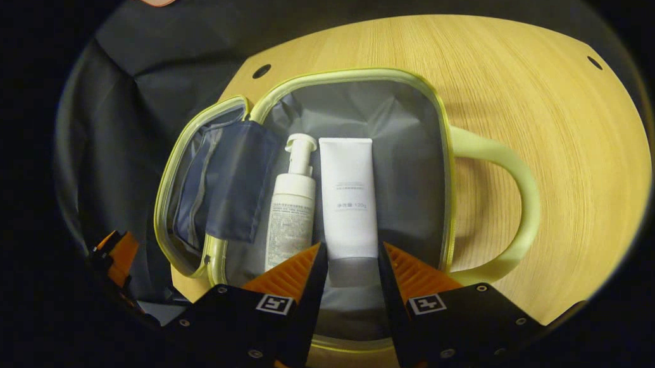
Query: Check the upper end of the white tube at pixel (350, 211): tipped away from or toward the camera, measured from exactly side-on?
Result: Away
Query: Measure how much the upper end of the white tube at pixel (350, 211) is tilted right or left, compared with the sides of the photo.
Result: 4 deg left
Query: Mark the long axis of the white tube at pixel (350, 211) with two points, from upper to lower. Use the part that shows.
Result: (345, 136) and (355, 285)
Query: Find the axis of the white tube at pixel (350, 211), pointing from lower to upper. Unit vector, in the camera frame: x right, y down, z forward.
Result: x=-0.02, y=-0.95, z=0.30
